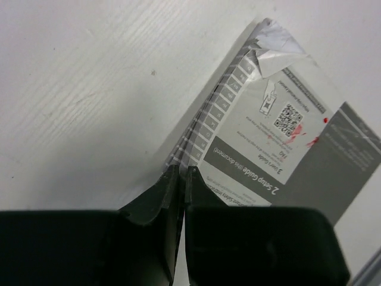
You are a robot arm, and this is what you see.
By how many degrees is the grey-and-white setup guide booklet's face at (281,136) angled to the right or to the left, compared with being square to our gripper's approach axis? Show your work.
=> Normal (right, down, forward): [0.28, 0.26, -0.92]
Fingers: [0.00, -0.77, 0.64]
Result: To the right by 20 degrees
